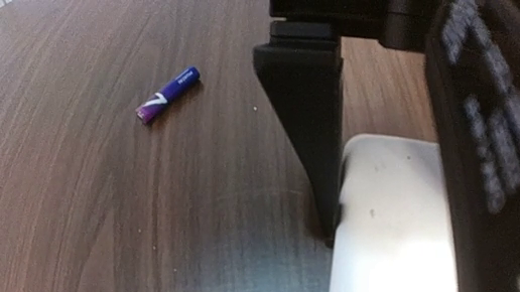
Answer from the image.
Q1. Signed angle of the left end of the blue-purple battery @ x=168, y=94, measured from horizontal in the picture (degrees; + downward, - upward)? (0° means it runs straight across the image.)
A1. 39

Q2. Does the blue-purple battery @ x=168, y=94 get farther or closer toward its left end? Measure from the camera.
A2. closer

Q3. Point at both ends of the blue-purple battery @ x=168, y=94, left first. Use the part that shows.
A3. x=140, y=118 and x=198, y=70

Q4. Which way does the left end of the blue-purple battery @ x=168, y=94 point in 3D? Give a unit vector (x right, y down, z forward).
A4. (-0.65, 0.64, -0.41)

